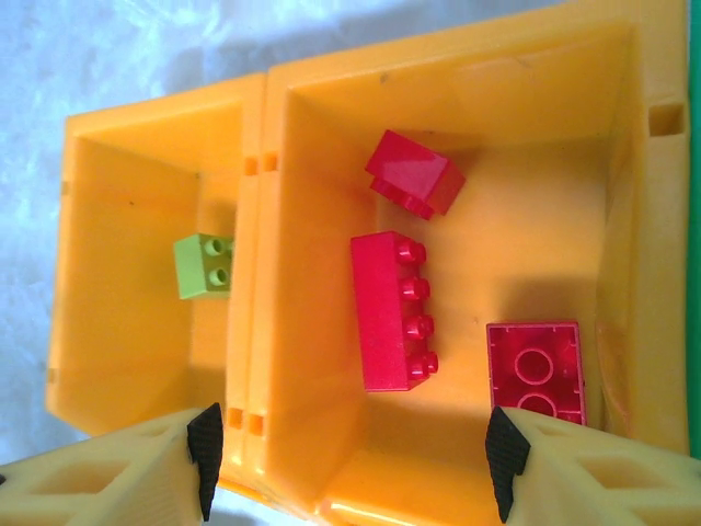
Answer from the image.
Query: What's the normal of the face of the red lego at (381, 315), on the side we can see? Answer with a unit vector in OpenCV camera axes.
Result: [-0.45, -0.09, -0.89]
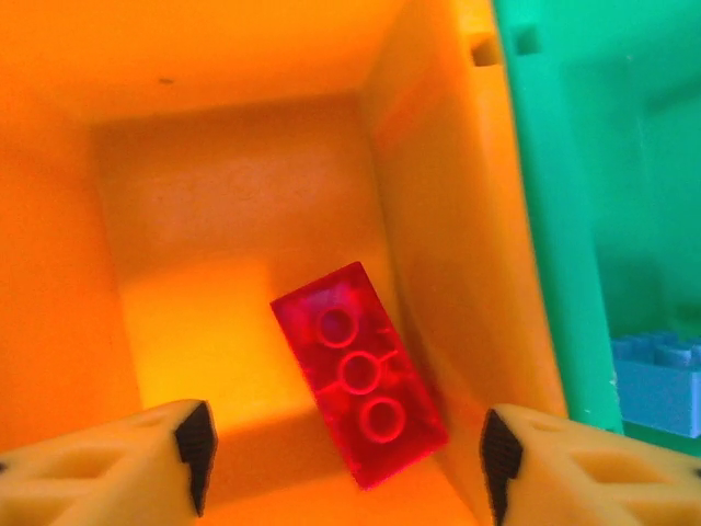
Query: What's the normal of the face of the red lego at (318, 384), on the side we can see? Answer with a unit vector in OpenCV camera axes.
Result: [0.20, -0.02, -0.98]
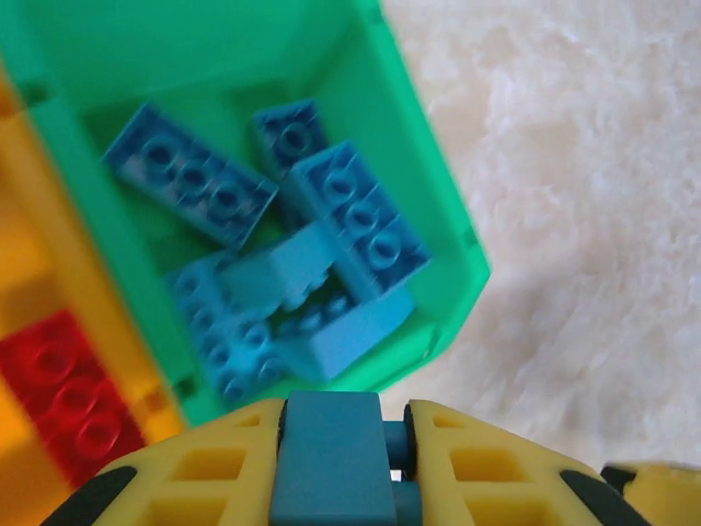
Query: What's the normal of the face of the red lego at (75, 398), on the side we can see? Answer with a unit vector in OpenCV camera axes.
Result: [0.38, -0.06, -0.92]
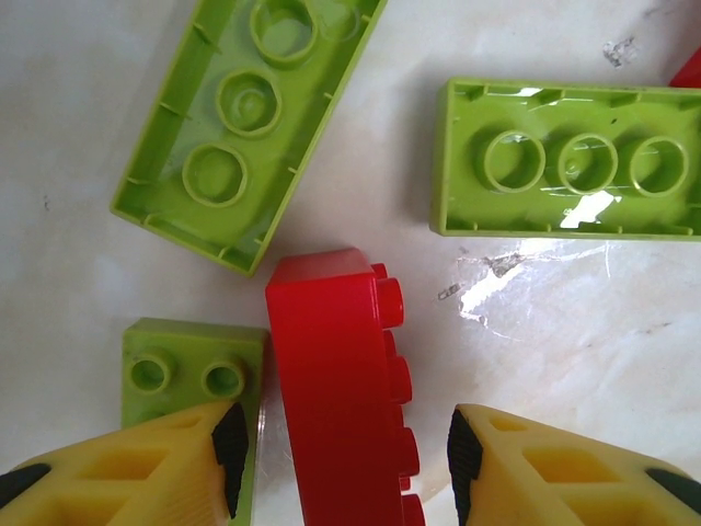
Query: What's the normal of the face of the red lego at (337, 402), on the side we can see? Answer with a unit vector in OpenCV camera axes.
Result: [0.05, 0.17, -0.98]
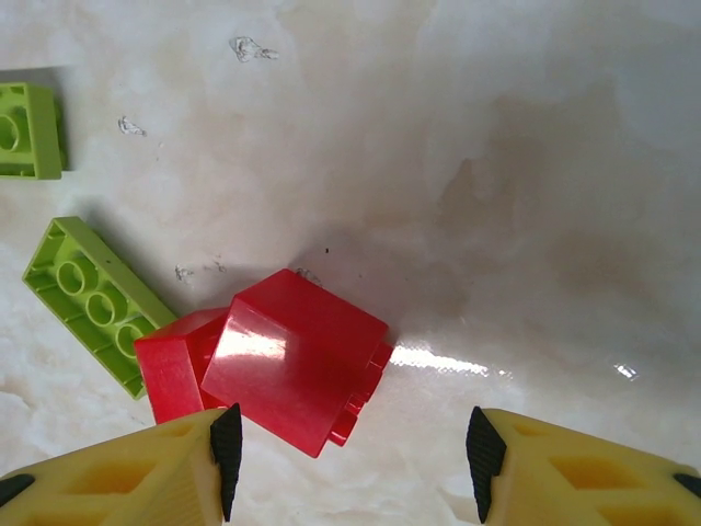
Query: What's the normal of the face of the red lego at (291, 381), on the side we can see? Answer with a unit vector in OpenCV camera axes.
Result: [-0.24, 0.18, -0.95]
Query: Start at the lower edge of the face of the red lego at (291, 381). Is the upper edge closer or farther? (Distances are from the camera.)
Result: Closer.
